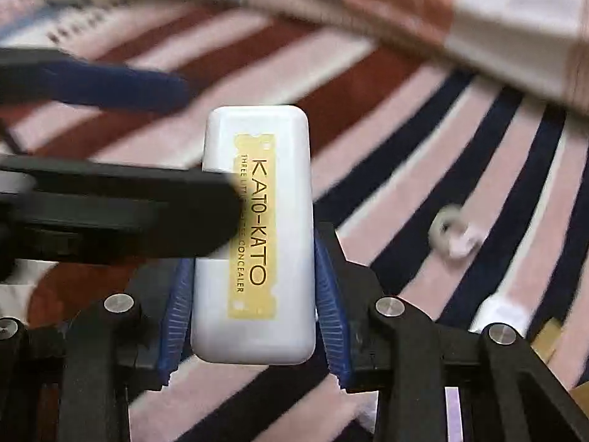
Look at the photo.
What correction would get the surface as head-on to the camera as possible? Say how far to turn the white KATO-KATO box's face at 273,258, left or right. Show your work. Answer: Normal (right, down, forward): [0.18, -0.33, -0.92]
Result: turn it 8 degrees left
